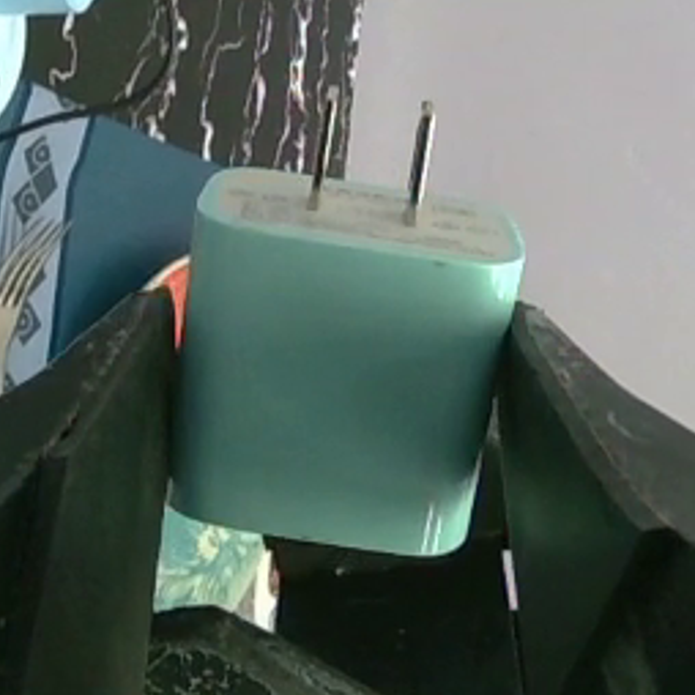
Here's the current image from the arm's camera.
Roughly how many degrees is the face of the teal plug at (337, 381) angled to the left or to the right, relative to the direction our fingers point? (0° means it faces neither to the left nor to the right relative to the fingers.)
2° to the left.
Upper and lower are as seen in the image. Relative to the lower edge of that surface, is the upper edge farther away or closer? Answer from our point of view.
Closer.
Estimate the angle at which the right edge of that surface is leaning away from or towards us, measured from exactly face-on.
3° towards us.
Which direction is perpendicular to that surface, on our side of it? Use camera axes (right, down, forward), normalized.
x=-0.03, y=0.42, z=-0.91
